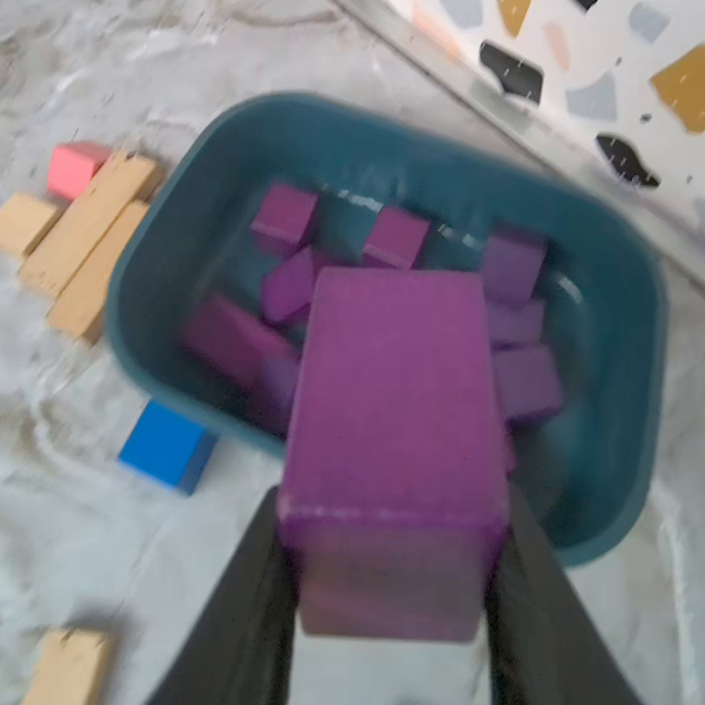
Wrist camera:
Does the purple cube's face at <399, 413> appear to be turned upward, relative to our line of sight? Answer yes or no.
Yes.
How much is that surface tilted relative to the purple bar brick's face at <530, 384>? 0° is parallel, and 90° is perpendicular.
16°.
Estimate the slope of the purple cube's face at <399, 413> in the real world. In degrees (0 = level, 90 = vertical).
17°.
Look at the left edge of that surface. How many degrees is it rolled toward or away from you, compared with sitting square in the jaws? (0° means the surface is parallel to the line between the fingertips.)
Toward me by 2°.
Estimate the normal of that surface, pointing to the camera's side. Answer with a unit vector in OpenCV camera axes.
(-0.02, -0.57, -0.82)
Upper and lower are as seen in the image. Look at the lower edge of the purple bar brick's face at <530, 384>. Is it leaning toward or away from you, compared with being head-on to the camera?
Toward me.
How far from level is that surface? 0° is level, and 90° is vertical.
3°.
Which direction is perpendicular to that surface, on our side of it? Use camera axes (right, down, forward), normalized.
(-0.04, -0.33, -0.94)
